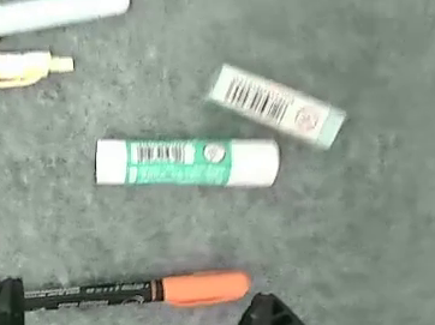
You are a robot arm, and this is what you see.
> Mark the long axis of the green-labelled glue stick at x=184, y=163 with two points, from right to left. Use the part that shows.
x=280, y=163 and x=95, y=162
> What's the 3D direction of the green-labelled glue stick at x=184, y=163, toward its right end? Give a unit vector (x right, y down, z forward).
x=0.96, y=0.02, z=0.28
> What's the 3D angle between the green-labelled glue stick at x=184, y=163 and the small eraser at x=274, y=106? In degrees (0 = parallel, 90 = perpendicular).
22 degrees
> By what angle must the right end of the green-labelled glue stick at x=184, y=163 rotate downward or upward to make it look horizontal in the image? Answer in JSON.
{"turn": "none", "degrees": 0}
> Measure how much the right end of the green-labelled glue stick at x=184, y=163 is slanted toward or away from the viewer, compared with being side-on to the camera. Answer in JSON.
{"direction": "away", "degrees": 13}
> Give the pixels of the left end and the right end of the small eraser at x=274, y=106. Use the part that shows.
x=214, y=81 and x=338, y=132
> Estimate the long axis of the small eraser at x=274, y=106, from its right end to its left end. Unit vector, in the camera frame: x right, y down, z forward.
x=-0.89, y=-0.38, z=-0.23
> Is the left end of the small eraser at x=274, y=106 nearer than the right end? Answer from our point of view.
yes
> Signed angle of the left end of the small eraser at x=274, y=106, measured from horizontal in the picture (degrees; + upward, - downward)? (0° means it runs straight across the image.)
22
